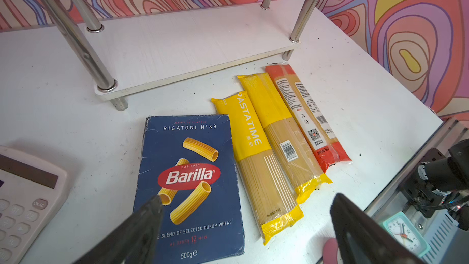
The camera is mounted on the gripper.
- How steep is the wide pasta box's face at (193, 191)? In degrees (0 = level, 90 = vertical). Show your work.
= Normal (right, down, forward): (0.16, -0.46, -0.87)
Up: (0.14, -0.43, -0.89)
Result: 3 deg
